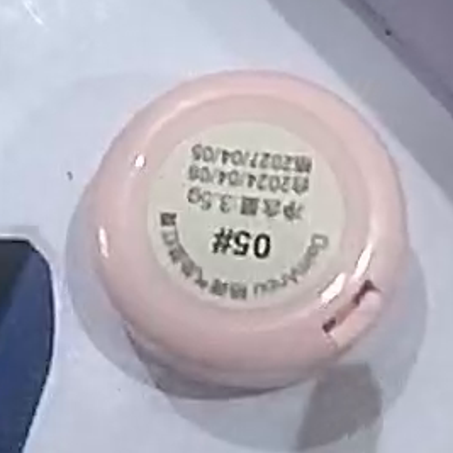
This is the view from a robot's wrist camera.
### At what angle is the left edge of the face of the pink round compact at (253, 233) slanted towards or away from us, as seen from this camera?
Away from us by 1°

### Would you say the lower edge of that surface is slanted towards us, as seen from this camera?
Yes

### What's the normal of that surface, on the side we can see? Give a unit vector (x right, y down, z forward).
x=-0.05, y=-0.22, z=-0.97

